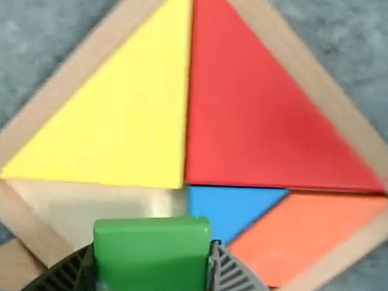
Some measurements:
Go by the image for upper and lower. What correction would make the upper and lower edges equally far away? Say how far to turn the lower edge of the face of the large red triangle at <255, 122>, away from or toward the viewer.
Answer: Turn it toward the viewer by 2°
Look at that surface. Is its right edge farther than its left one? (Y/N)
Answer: Y
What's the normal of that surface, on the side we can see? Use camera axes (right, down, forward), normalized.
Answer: [0.07, 0.09, -0.99]
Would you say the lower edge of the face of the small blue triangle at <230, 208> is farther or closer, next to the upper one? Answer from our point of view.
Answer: Farther
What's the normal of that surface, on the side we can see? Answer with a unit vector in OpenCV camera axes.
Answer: [0.04, 0.13, -0.99]
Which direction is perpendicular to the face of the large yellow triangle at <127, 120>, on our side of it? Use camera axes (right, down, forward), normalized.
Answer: [0.04, 0.10, -0.99]
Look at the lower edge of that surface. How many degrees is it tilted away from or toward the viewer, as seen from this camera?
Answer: Away by 2°
